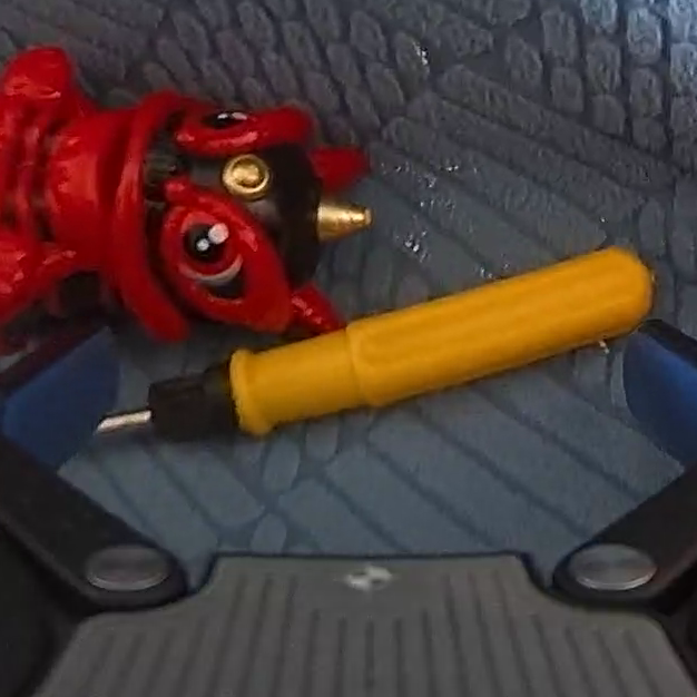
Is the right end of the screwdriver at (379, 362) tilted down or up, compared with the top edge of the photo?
up
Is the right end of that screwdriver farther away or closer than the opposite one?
closer
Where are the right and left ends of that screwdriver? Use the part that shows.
(654, 278) and (99, 428)
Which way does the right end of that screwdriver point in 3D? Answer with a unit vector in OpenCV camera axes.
x=0.95, y=-0.26, z=-0.17
